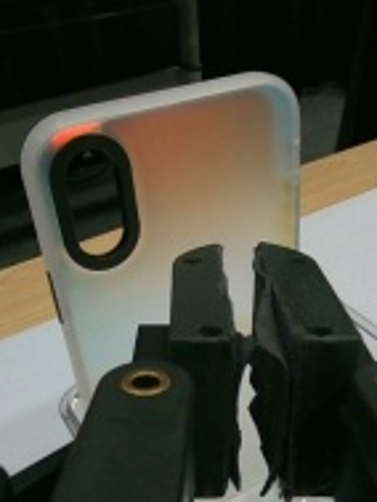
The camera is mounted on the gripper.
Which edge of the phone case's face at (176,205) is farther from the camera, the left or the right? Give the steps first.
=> Normal (right, down, forward): x=0.50, y=0.34, z=-0.79
Result: the right edge
